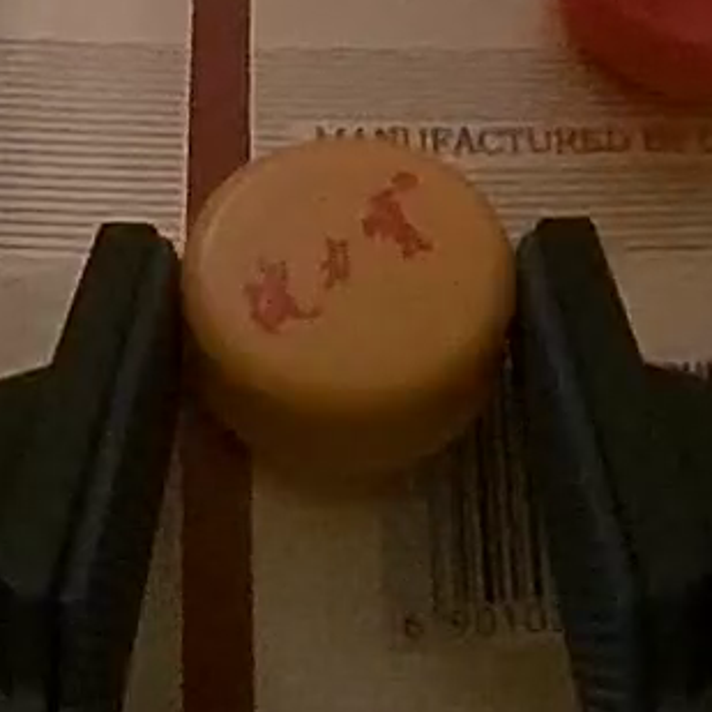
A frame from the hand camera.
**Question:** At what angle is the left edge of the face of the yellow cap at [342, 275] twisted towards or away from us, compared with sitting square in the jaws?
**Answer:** away by 1 deg

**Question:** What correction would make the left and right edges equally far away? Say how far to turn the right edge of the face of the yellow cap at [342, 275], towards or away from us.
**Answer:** turn it away from us by 1 deg

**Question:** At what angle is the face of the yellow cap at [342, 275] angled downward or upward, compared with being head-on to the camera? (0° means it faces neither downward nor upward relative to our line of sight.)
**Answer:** up by 28 deg

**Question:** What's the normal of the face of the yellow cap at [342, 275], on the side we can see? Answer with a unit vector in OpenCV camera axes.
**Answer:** (0.00, -0.42, -0.91)

